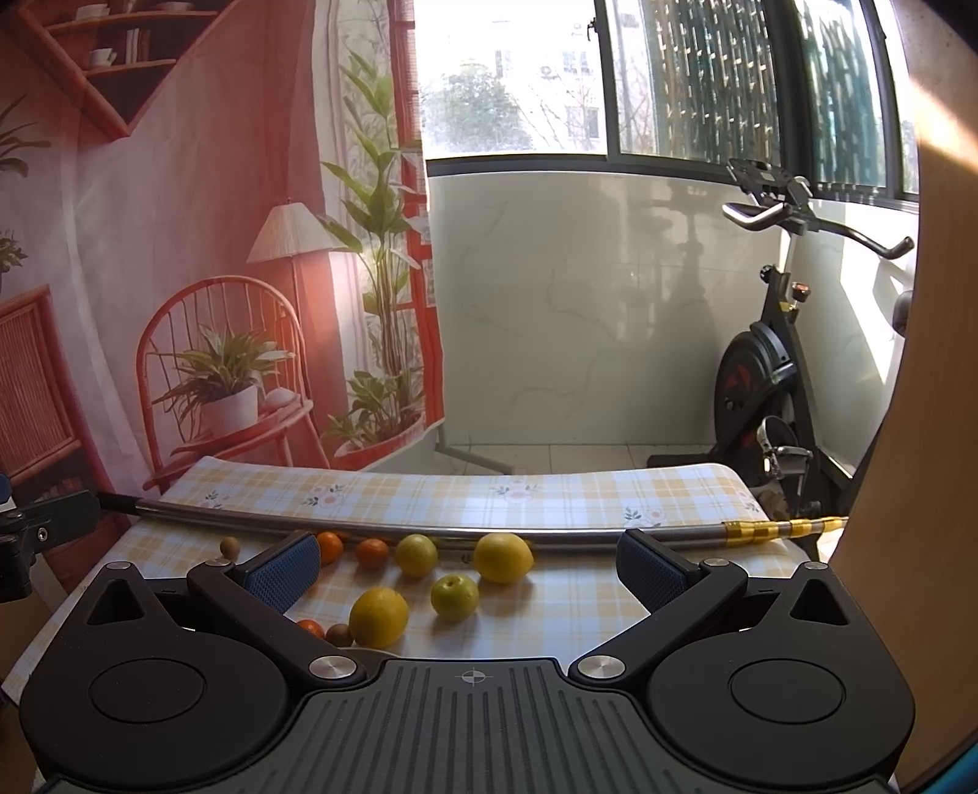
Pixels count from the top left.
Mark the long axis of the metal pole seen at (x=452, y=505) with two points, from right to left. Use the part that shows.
(x=767, y=495) and (x=138, y=487)
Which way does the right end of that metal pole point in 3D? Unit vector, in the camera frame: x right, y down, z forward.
[1.00, -0.01, -0.05]
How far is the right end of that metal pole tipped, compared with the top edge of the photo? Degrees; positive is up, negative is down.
-1
